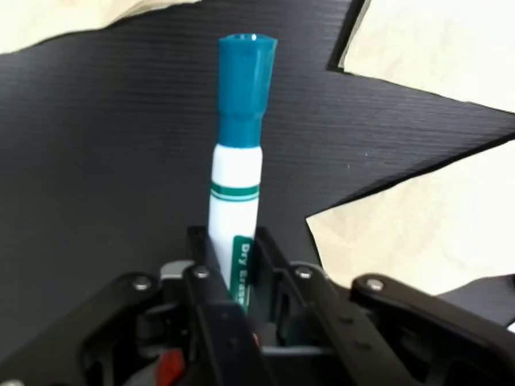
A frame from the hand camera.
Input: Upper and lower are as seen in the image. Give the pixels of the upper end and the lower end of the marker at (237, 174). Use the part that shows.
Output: (244, 33) and (230, 307)
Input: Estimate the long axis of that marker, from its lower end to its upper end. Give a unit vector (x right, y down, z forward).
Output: (0.06, -0.93, -0.35)
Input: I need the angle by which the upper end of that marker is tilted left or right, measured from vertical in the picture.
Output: Right by 3 deg.
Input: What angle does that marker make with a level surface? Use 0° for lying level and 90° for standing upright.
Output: 5 deg.
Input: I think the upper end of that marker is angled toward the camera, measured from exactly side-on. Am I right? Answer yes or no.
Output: Yes.
